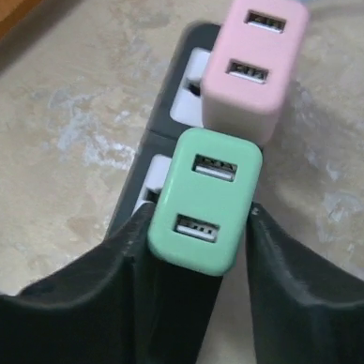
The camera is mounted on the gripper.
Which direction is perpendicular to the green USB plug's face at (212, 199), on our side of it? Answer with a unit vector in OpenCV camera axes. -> x=-0.05, y=-0.19, z=-0.98
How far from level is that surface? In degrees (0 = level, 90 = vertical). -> 12 deg
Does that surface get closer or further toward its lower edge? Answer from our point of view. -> Closer
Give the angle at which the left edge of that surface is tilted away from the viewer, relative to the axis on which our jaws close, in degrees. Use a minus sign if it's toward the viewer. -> -1
